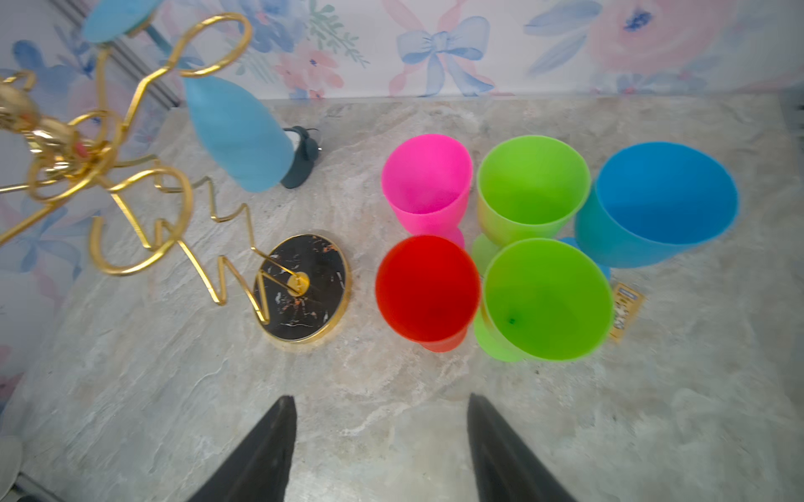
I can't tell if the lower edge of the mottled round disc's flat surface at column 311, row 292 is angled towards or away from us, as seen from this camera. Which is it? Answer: towards us
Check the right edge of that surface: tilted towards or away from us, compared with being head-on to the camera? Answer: towards us
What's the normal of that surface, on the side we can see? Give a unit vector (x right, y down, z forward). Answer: [-0.17, -0.37, -0.91]
